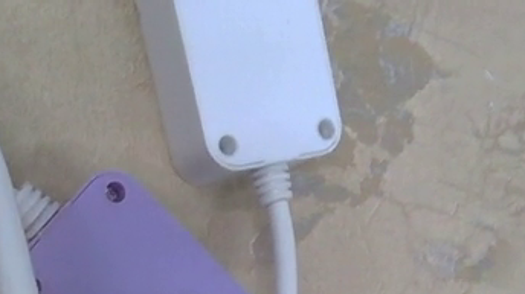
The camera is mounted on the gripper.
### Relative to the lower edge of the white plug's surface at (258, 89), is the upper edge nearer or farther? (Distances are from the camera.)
Farther.

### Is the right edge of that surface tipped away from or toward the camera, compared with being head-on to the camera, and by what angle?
29 degrees away from the camera.

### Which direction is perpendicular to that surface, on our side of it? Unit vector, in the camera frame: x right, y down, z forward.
x=0.46, y=-0.22, z=-0.86

